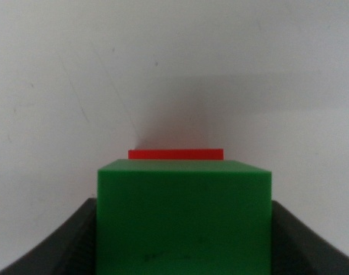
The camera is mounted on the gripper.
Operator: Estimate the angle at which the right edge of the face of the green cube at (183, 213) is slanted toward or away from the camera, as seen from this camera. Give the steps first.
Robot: Normal (right, down, forward): (0.09, -0.02, -1.00)
Result: Away by 7°.
